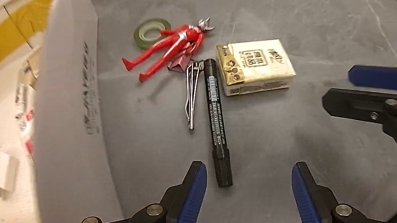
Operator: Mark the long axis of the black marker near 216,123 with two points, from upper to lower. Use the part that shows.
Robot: 209,58 and 225,186
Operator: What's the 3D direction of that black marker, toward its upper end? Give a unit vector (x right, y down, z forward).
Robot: [-0.08, -0.92, 0.38]
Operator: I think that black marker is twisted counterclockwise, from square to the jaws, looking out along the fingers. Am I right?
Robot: Yes.
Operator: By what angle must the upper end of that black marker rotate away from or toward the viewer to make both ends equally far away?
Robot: Turn it 21 degrees toward the viewer.
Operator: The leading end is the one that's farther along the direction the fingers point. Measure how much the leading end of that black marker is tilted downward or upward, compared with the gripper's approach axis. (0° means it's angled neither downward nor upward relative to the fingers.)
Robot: 53 degrees up.
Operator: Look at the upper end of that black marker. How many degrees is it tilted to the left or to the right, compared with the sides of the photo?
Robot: 7 degrees left.
